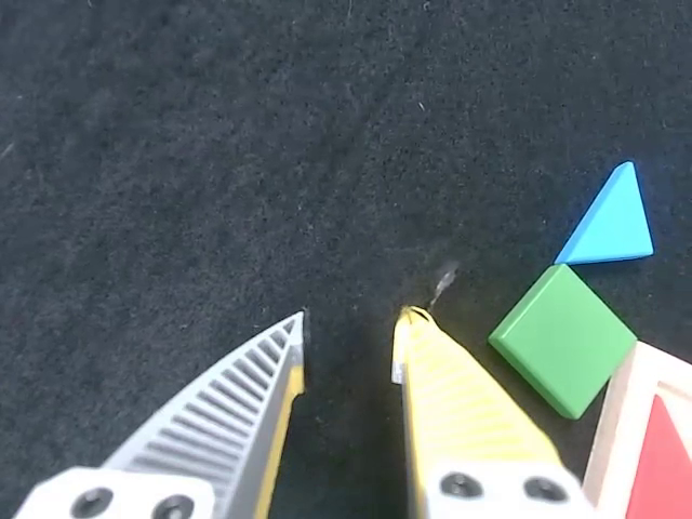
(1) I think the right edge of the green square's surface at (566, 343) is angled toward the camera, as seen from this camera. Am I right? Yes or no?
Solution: No
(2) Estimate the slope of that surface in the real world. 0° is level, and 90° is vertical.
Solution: 1°
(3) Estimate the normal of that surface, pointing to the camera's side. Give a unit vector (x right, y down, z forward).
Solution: [0.17, -0.17, -0.97]
